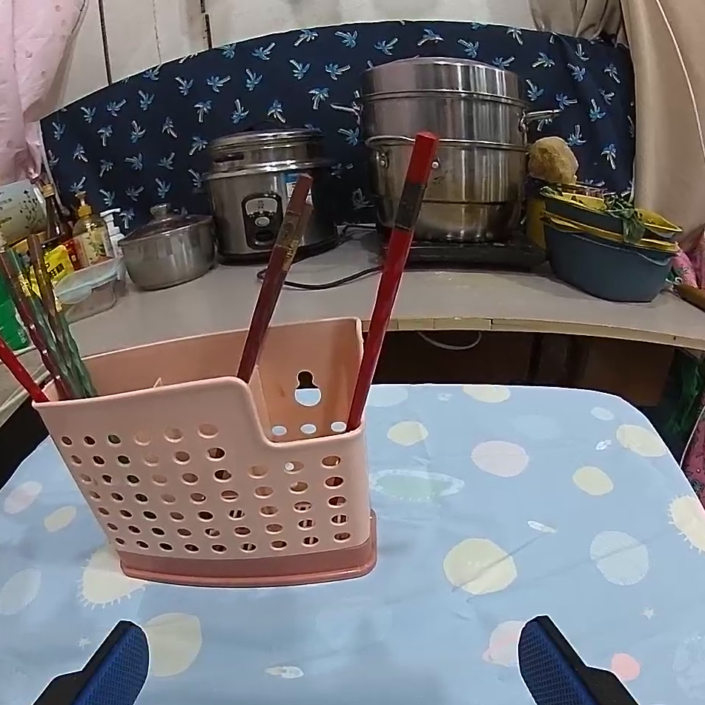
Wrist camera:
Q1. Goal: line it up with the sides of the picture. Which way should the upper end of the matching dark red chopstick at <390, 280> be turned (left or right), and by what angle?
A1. turn it left by 14 deg

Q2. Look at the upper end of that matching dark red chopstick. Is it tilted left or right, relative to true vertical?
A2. right

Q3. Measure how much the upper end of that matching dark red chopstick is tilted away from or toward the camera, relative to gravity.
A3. toward the camera by 6 deg

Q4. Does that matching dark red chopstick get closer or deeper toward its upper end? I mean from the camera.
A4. closer

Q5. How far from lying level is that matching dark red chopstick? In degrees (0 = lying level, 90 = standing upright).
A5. 73 deg

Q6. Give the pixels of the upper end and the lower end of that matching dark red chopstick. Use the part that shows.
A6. <428, 132> and <351, 431>

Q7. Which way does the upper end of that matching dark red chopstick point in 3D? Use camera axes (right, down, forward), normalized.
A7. x=0.19, y=-0.84, z=-0.52

